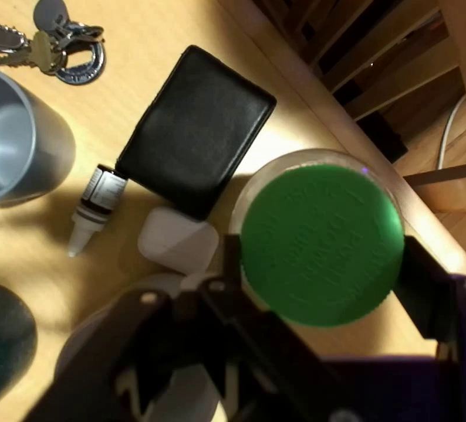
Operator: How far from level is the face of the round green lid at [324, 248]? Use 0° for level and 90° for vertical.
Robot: 10°
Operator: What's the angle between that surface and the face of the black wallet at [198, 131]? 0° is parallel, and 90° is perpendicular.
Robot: 7°
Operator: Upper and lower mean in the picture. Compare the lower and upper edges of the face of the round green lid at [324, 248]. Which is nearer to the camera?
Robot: upper
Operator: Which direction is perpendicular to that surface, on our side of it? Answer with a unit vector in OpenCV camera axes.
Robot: (-0.14, 0.11, -0.98)
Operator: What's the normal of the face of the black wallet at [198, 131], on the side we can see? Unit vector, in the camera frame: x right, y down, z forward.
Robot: (-0.04, 0.05, -1.00)
